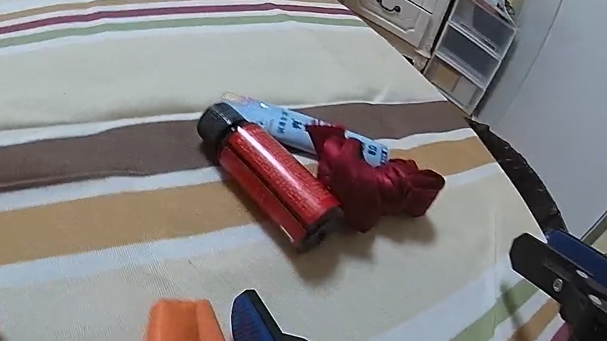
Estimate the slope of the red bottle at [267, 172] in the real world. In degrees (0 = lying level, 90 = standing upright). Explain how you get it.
Ends: upper [205, 110]; lower [325, 236]
Axis, lower to upper (right, down, forward): (-0.67, -0.64, 0.37)
Up: (0.36, -0.66, -0.66)
Result: 4°

